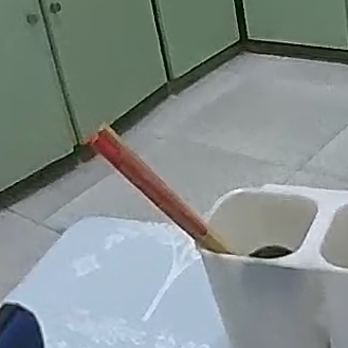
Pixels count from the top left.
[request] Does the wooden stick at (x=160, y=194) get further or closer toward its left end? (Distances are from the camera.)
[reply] Closer
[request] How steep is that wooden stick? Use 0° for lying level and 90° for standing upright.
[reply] 62 deg
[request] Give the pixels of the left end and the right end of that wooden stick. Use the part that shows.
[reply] (x=95, y=131) and (x=227, y=257)
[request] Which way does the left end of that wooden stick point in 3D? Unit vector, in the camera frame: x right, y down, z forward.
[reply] x=-0.64, y=-0.63, z=-0.45
